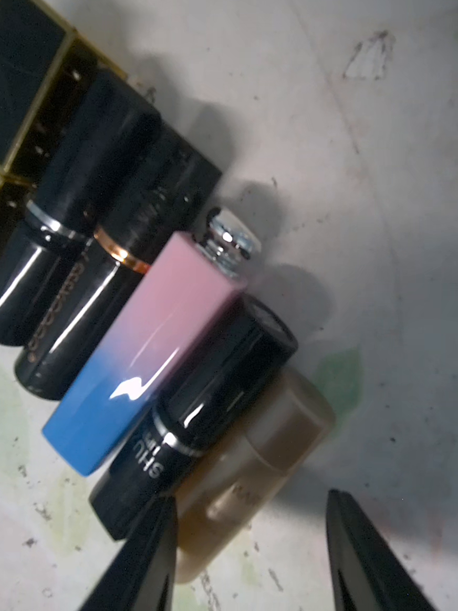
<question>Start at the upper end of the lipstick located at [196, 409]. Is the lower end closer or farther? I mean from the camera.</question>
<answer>farther</answer>
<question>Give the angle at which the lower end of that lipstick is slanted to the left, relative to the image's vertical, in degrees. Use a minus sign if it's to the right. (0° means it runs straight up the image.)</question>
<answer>39</answer>
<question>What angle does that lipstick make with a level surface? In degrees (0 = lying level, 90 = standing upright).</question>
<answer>2°</answer>
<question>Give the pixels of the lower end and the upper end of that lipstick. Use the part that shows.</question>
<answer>[102, 526] and [274, 313]</answer>
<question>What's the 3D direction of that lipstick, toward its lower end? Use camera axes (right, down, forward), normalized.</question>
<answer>x=-0.62, y=0.75, z=0.22</answer>
